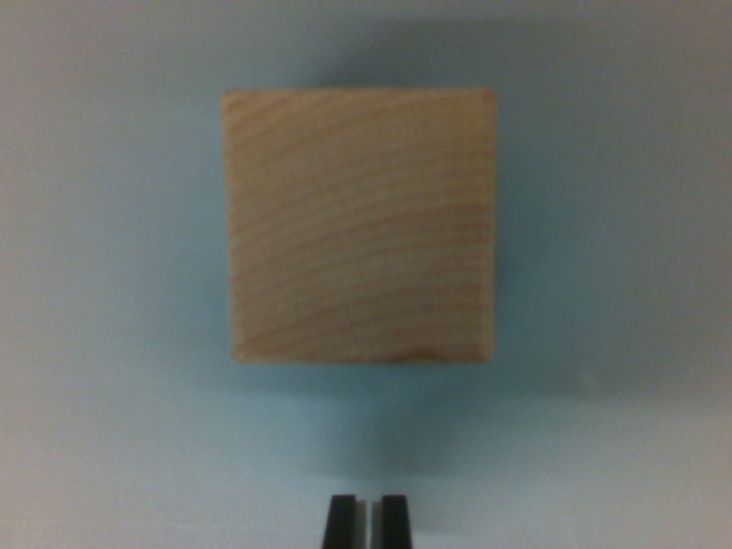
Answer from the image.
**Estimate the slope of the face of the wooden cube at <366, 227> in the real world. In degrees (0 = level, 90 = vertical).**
1°

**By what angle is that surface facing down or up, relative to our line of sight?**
2° down

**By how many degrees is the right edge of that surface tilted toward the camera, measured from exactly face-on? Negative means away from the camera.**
0

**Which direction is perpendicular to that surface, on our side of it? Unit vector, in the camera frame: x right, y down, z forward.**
(-0.01, 0.10, -0.99)

